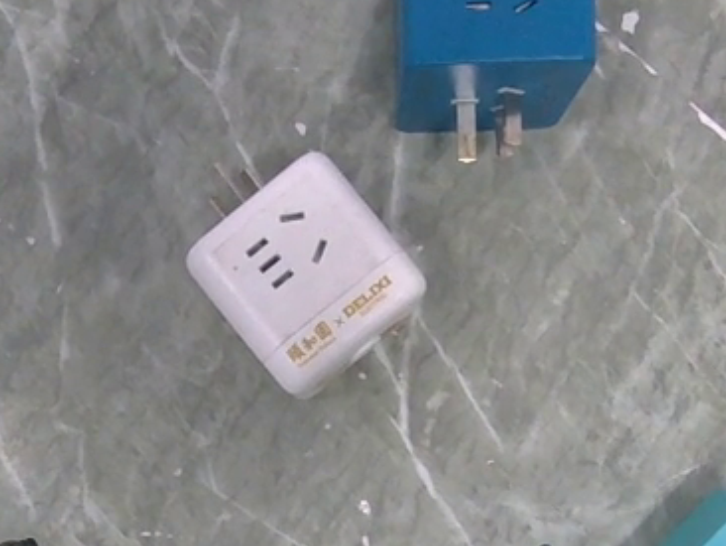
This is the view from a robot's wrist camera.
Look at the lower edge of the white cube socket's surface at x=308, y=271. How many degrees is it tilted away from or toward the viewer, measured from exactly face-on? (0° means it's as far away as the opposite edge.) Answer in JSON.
{"direction": "toward", "degrees": 12}
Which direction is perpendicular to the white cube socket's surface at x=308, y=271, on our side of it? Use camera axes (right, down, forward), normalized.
[0.01, -0.21, -0.98]
